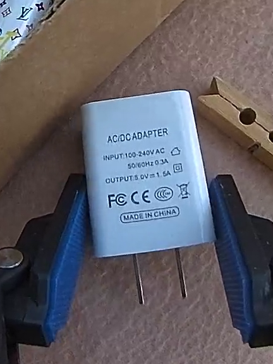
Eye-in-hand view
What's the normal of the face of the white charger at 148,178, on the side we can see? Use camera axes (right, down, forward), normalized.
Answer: [-0.05, -0.11, -0.99]
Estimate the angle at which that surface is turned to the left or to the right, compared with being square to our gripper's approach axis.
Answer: 2 degrees to the left
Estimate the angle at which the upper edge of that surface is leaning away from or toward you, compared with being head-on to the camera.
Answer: 7 degrees away from me
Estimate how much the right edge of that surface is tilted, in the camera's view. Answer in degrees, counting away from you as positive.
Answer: -1
